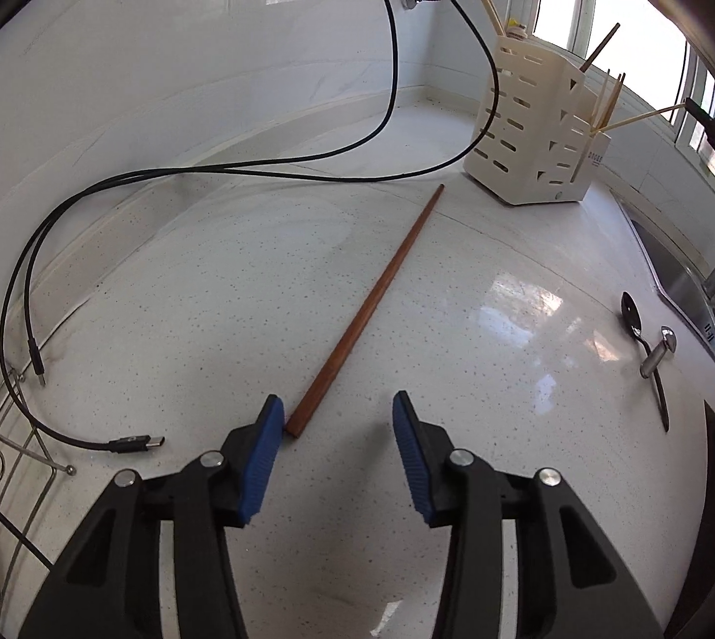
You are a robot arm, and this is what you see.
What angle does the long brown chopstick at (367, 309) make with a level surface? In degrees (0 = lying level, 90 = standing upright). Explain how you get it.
Ends: lower (289, 434); upper (442, 184)
Axis, upper to lower (right, down, forward): (-0.44, 0.70, -0.57)
Up: (0.10, -0.58, -0.81)
Result: 0°
